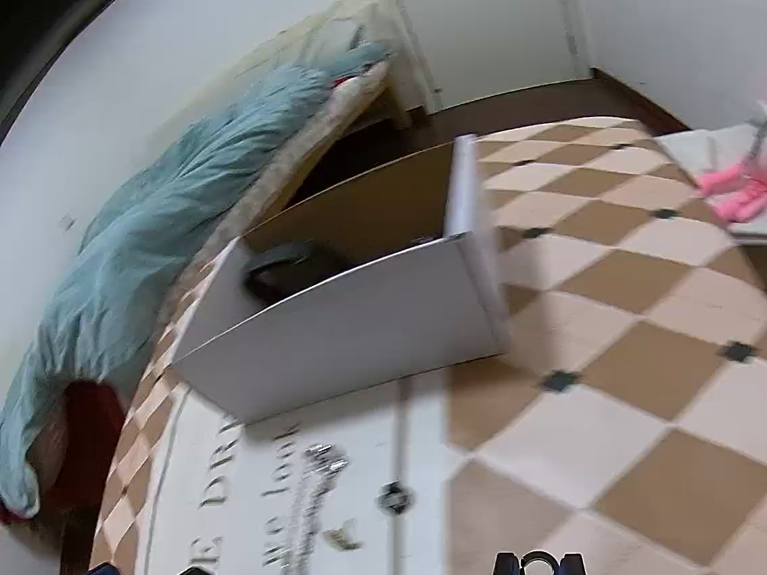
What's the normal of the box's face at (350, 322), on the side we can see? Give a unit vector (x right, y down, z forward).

x=-0.11, y=0.65, z=-0.75

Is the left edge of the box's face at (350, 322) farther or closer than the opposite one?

farther

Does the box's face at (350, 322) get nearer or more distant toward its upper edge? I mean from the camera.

nearer

